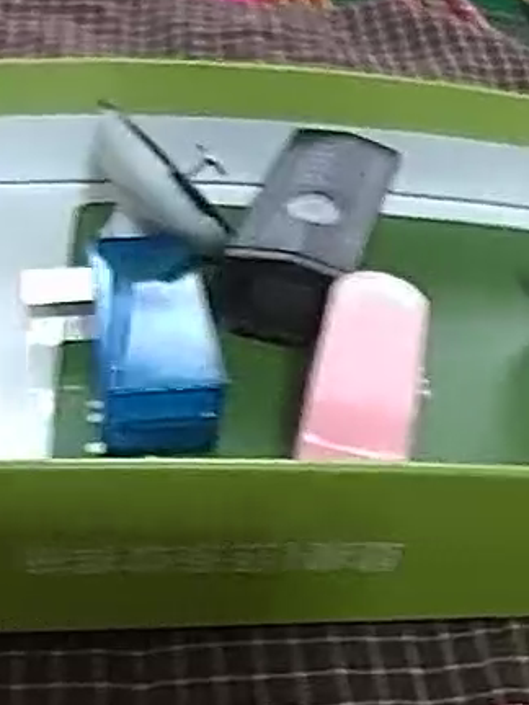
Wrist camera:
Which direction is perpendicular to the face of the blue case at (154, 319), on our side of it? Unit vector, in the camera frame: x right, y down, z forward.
(0.09, -0.78, -0.61)

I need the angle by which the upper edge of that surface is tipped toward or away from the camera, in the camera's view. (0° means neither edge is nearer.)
54° away from the camera

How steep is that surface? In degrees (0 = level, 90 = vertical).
1°

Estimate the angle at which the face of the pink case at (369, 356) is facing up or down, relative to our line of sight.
47° up

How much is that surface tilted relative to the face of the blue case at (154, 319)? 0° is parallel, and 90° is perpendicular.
6°

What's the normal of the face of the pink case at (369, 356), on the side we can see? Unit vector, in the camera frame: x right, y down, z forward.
(0.15, -0.72, -0.68)

